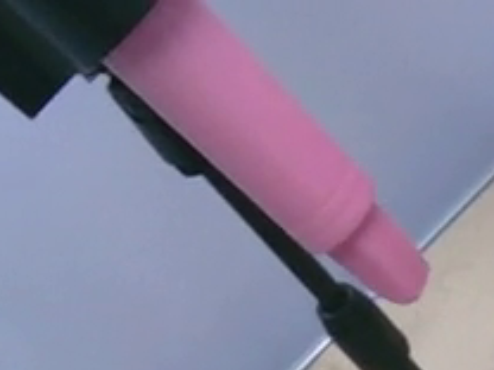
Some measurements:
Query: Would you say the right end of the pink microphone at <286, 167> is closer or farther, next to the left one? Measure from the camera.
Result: Farther.
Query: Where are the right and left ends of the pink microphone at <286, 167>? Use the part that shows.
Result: <421, 291> and <130, 25>
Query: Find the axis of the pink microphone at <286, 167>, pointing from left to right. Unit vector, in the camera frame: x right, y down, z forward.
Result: (0.73, 0.62, 0.28)
